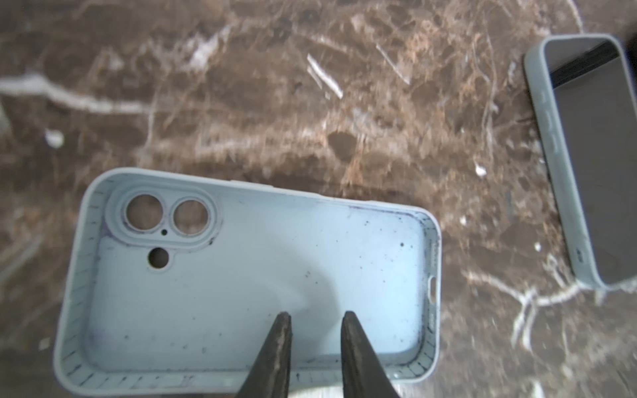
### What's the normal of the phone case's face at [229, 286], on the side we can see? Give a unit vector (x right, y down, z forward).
x=0.22, y=-0.09, z=-0.97

